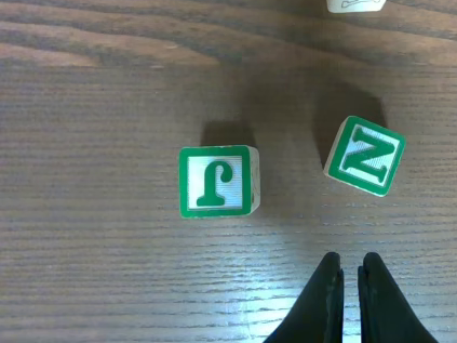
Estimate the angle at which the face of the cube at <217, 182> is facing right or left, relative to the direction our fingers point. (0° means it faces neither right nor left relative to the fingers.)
right by 8 degrees
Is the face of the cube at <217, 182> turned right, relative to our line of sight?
nope
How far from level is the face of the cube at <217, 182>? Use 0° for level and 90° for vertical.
0 degrees
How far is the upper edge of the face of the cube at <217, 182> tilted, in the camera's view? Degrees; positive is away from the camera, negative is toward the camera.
-3
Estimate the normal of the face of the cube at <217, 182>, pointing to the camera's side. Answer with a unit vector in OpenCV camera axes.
[-0.21, 0.01, -0.98]
